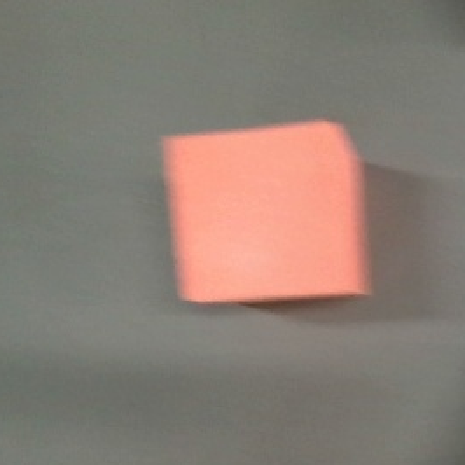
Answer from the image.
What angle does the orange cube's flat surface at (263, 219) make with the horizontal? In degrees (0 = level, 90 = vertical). 1°.
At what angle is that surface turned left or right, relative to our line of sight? Left by 13°.
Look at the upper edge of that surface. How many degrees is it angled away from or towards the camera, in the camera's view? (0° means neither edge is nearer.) Away by 7°.
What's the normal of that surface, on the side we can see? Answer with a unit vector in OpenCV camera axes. x=-0.27, y=-0.10, z=-0.96
